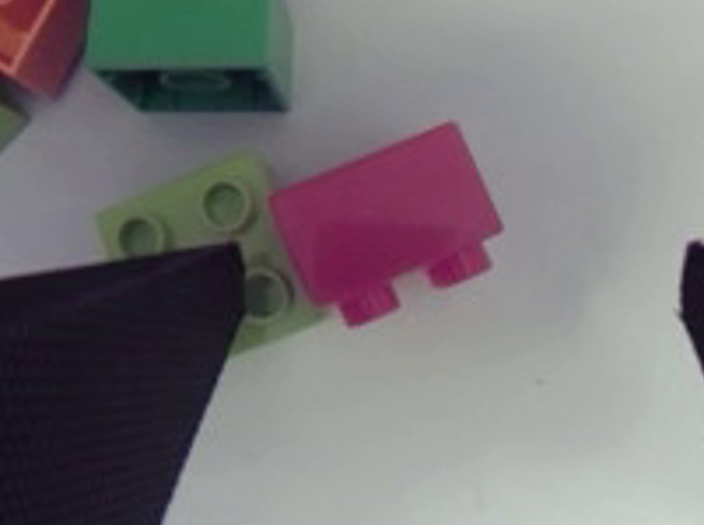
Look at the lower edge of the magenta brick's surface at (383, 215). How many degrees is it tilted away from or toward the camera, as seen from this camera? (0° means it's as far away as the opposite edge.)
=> 4 degrees toward the camera
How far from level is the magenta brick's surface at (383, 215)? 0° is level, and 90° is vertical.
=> 3 degrees
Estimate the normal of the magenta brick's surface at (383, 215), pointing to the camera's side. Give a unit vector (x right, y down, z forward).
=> [-0.02, 0.00, -1.00]
